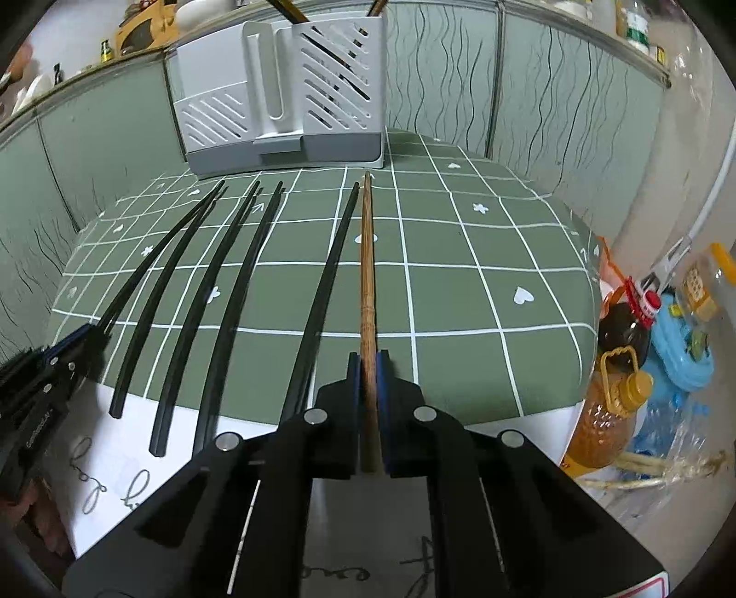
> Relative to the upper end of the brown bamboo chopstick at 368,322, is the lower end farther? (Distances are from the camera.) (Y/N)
N
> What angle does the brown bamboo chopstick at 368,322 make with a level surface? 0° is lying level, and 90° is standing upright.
0°
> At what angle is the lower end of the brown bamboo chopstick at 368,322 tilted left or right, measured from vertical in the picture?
1° right
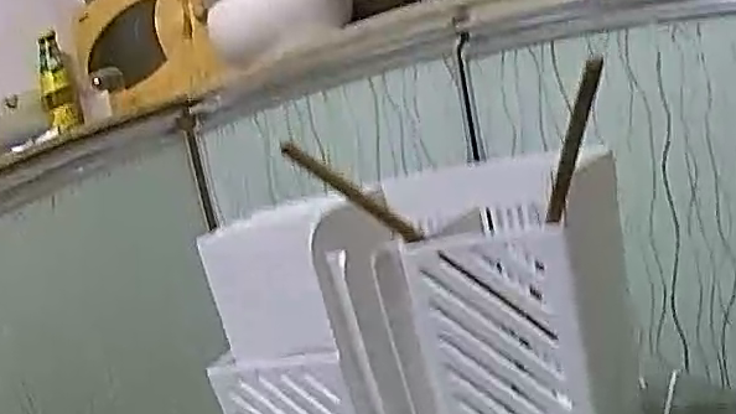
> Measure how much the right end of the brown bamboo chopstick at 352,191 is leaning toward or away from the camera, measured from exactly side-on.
8° away
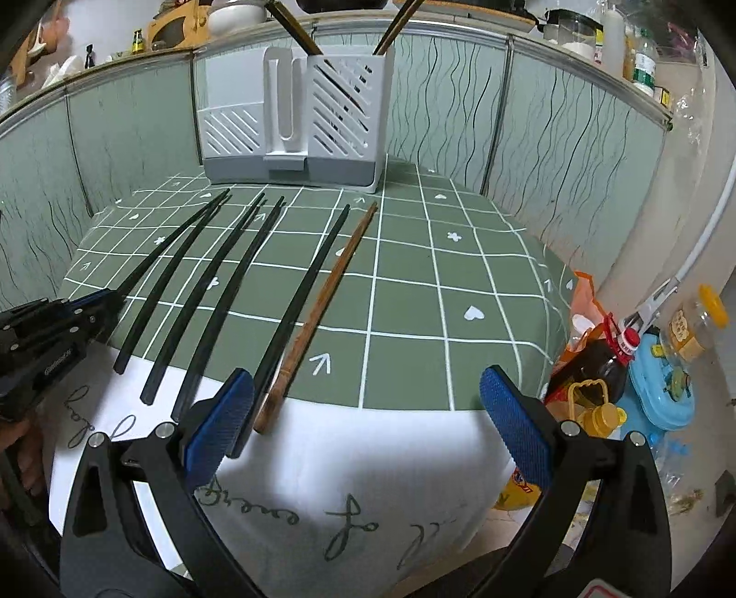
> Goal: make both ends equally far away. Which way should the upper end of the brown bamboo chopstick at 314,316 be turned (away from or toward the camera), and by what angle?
Turn it 45° toward the camera
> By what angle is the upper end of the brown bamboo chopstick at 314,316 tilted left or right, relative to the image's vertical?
27° right
